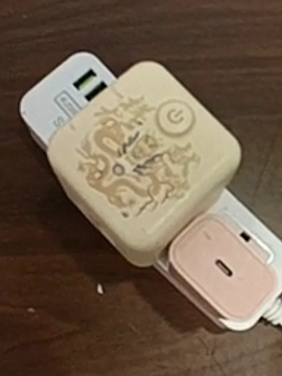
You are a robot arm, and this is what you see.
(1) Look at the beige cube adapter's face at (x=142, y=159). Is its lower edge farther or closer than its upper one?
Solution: Closer
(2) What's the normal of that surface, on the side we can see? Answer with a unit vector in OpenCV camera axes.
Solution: (0.00, -0.25, -0.97)
